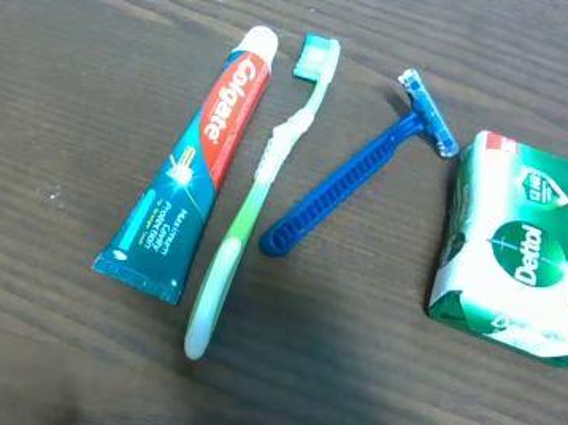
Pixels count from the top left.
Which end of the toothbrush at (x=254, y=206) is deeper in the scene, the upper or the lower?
Upper.
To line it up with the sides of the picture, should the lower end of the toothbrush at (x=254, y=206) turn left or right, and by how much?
Turn it right by 27 degrees.
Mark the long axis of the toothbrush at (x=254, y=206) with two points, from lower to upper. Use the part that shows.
(x=179, y=353) and (x=338, y=41)
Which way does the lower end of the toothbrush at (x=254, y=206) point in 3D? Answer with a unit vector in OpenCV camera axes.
x=-0.32, y=0.71, z=-0.63
